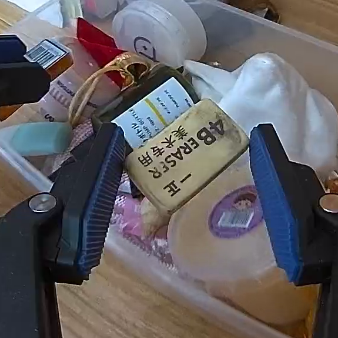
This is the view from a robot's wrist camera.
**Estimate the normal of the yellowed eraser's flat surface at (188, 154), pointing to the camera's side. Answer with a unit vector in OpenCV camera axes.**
(0.08, -0.23, -0.97)

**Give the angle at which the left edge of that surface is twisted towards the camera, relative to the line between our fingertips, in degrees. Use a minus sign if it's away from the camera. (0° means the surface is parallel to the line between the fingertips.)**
7

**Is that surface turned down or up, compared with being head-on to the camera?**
Up

